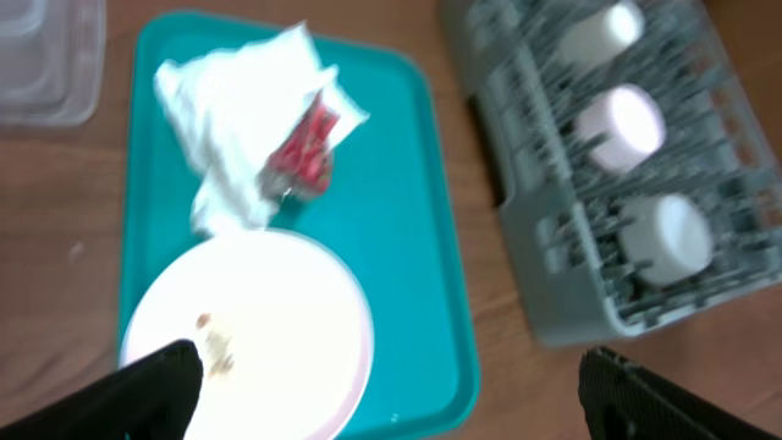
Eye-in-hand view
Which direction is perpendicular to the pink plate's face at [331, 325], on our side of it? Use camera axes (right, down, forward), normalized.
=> x=0.43, y=-0.30, z=-0.85
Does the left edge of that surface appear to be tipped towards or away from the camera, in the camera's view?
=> Towards.
